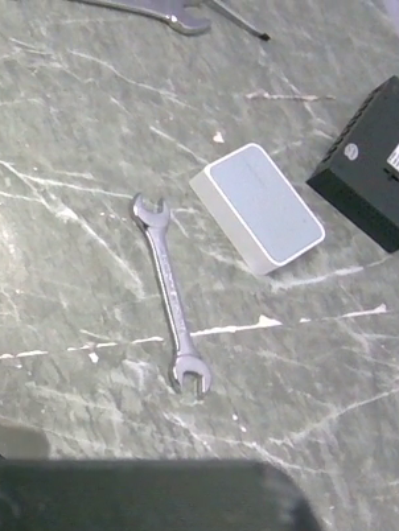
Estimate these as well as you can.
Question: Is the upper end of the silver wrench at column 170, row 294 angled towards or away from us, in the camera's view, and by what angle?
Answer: 16 degrees away from us

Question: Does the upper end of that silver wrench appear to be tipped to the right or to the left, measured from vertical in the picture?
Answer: to the left

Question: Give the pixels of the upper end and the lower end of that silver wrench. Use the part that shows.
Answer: column 146, row 192 and column 194, row 398

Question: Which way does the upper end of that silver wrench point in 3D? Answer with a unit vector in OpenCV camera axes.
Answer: x=-0.23, y=-0.93, z=0.30

